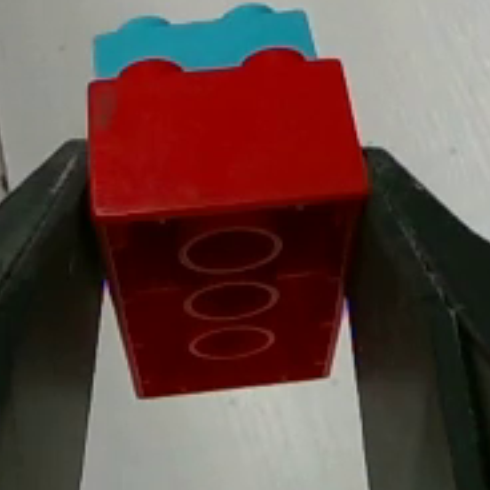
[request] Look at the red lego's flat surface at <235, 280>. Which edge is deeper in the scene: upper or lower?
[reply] lower
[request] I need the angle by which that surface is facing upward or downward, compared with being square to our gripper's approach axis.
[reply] 4 degrees down
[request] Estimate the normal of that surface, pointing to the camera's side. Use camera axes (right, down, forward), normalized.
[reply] [0.11, 0.90, -0.43]
